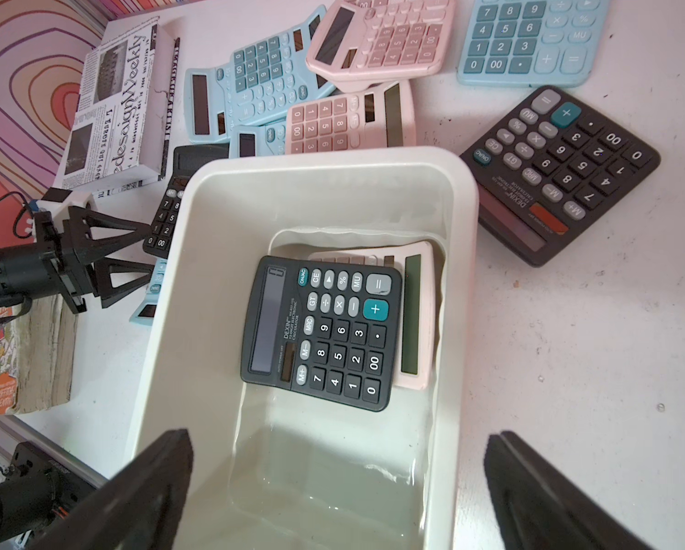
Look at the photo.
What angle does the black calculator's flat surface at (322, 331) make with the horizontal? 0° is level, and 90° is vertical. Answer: 4°.
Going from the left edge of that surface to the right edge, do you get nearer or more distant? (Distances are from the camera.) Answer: Nearer.
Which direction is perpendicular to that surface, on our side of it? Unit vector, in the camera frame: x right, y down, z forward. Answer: (-0.28, -0.18, -0.94)
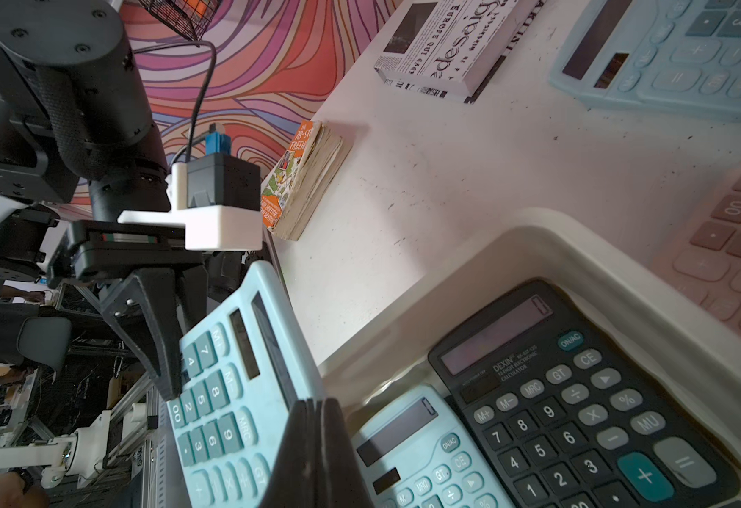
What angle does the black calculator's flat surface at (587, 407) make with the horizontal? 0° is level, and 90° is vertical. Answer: 3°.
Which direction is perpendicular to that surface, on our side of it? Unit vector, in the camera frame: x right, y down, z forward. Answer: (-0.51, -0.27, -0.82)
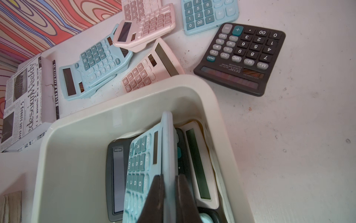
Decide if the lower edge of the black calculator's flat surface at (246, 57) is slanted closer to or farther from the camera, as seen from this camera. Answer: Closer to the camera.
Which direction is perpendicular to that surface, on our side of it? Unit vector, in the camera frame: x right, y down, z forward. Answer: (-0.19, -0.36, -0.91)
